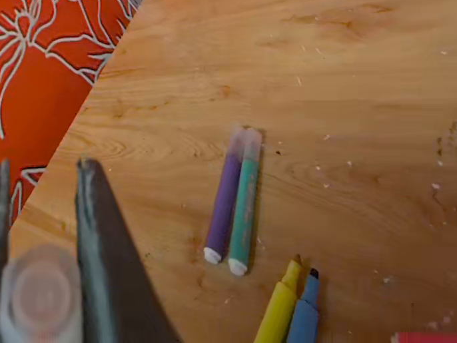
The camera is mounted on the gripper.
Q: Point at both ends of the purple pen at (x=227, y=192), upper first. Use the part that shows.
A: (x=240, y=127) and (x=213, y=264)
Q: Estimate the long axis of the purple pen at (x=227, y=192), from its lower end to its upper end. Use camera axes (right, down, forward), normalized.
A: x=0.25, y=-0.82, z=0.52
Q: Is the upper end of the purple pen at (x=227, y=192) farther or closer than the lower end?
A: Farther.
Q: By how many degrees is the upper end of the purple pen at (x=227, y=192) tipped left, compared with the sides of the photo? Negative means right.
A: -11
